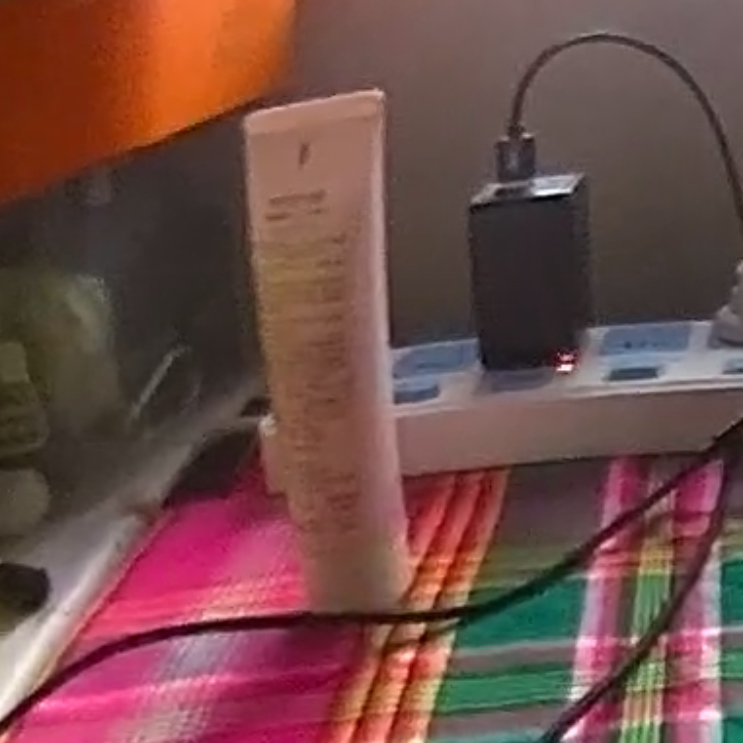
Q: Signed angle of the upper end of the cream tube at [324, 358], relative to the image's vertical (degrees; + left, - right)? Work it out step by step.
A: Ends: upper [315, 98]; lower [359, 617]
Result: 5
